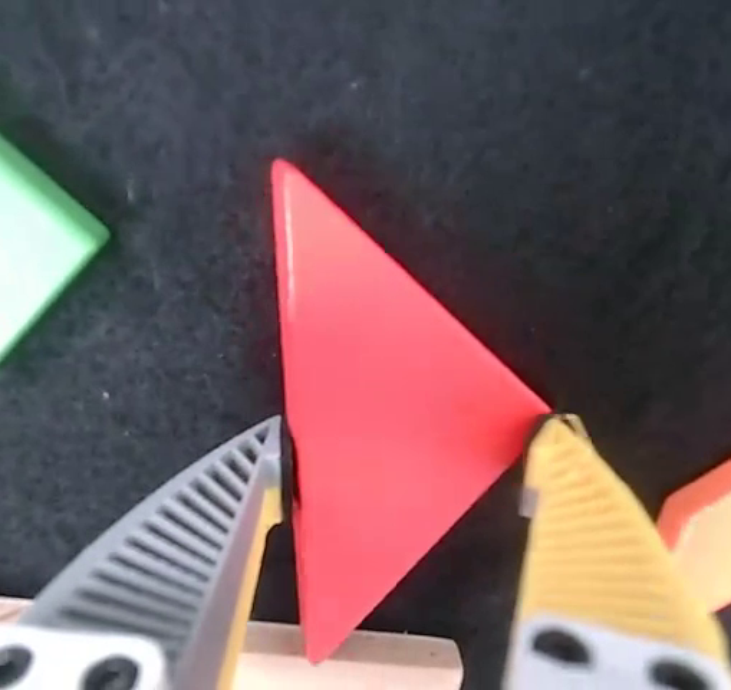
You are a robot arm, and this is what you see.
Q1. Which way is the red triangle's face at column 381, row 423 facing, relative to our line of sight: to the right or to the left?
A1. right

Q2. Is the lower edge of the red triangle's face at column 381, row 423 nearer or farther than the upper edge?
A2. farther

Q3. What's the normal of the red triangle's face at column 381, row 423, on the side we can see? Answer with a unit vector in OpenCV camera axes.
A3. x=0.13, y=0.38, z=-0.92

